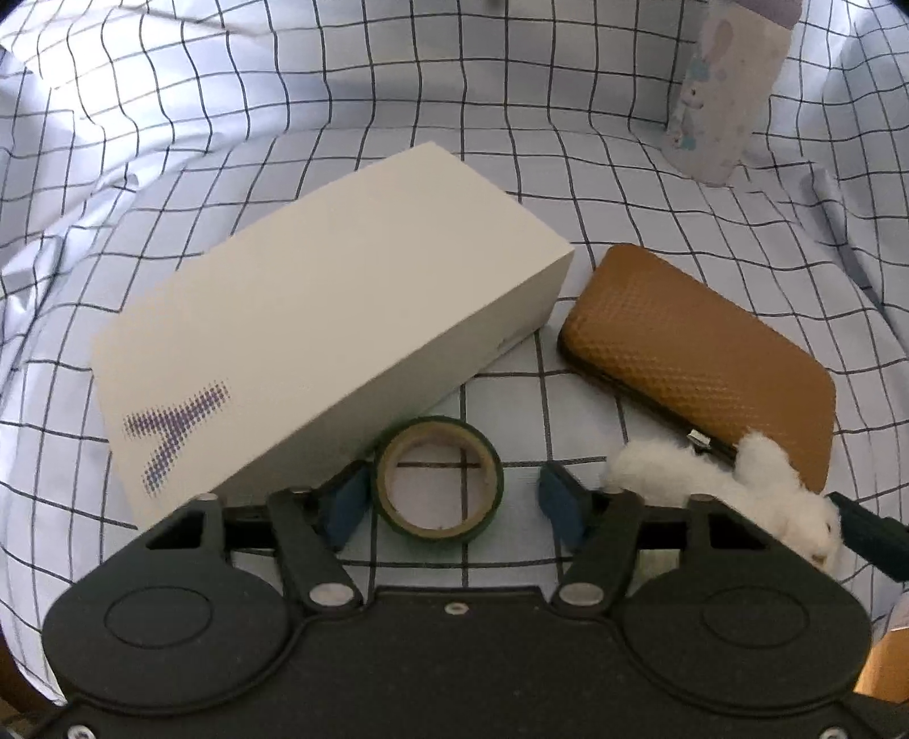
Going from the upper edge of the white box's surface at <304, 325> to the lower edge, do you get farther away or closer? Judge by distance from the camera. closer
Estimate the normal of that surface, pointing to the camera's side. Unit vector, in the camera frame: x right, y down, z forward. x=0.04, y=-0.47, z=-0.88
